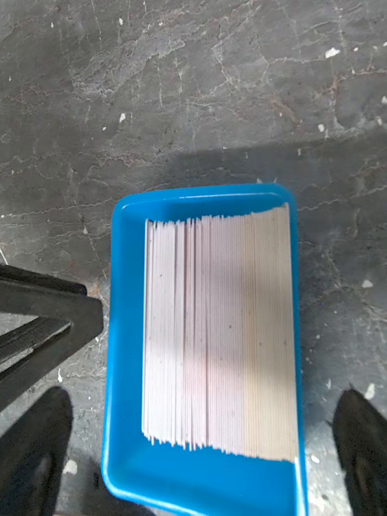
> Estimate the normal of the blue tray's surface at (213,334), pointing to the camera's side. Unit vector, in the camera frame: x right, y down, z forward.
[-0.42, 0.00, -0.91]
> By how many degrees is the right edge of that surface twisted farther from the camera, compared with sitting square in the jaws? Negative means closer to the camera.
-22
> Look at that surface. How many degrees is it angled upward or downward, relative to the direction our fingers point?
Up by 34°
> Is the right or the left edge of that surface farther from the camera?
Left
